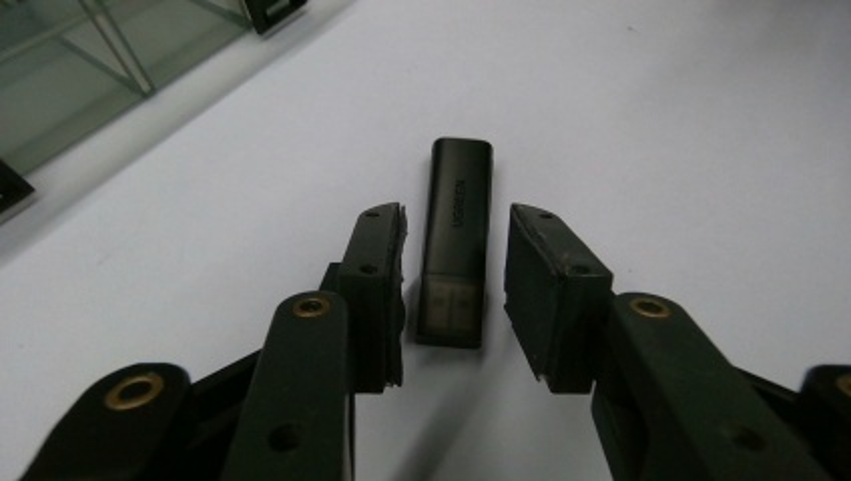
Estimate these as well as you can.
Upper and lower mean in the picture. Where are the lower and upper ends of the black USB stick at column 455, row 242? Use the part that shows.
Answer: column 446, row 345 and column 463, row 140
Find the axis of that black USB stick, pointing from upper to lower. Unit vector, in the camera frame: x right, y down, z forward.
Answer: [-0.10, 0.88, -0.47]
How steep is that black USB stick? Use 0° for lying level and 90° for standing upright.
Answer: 3 deg.
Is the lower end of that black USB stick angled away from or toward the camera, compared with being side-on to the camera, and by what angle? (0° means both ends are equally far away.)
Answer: 30 deg toward the camera.
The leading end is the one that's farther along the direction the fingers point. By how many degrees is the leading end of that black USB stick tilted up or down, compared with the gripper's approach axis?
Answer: 45 deg up.
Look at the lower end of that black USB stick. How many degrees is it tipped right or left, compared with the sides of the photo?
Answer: 5 deg left.
